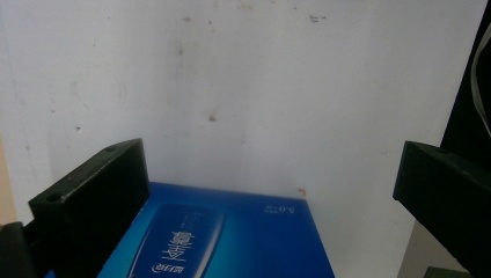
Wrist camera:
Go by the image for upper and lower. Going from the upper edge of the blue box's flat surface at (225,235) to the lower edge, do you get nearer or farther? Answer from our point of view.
Nearer
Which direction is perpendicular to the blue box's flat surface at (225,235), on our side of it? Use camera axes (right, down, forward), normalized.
[0.11, -0.94, -0.31]
